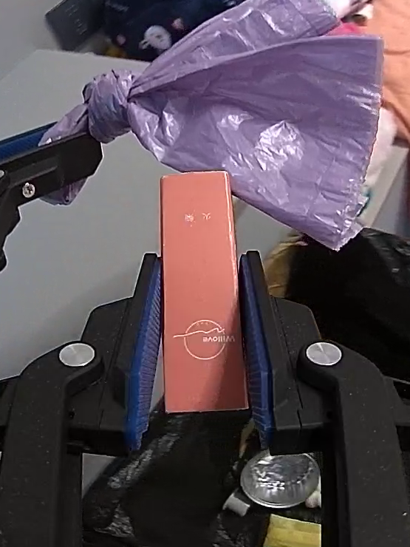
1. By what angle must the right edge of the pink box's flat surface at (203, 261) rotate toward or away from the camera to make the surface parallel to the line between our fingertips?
Turn it 2 degrees away from the camera
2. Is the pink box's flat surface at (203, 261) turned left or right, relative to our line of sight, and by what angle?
2 degrees left
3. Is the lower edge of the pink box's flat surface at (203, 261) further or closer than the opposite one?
Closer
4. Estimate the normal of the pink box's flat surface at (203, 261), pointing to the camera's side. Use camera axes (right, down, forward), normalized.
(-0.03, -0.33, -0.94)
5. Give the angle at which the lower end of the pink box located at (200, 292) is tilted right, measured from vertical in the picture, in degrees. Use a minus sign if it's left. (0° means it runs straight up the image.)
2
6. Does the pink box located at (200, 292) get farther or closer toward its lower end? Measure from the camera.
Closer
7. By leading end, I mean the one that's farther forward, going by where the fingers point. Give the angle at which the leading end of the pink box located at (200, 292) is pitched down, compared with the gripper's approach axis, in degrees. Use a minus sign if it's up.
-43
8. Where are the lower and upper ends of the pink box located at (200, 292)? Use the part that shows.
(205, 411) and (195, 172)
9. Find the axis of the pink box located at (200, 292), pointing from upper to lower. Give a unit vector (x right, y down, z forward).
(0.04, 0.95, -0.30)
